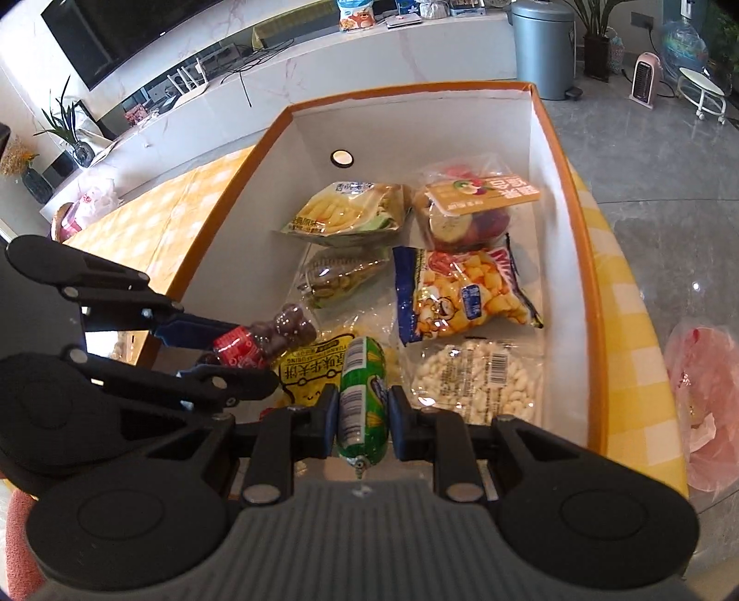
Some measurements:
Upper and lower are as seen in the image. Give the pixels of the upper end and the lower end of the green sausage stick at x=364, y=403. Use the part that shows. x=365, y=336 and x=363, y=469
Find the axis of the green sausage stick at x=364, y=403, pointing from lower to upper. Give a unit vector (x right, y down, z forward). x=0.00, y=-0.62, z=0.79
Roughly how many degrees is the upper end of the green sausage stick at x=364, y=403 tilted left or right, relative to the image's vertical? Right by 1 deg.
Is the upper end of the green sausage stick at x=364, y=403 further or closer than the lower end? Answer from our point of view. Further.
